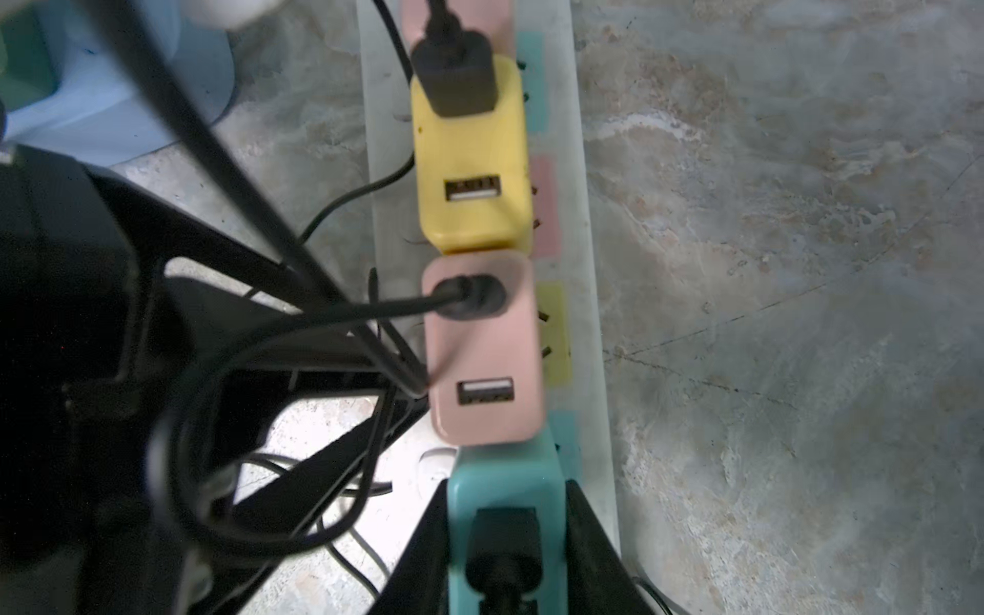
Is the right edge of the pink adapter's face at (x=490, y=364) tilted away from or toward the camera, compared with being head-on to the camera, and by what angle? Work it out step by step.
Normal (right, down, forward): [0.02, -0.03, -1.00]
Result: away from the camera by 1°

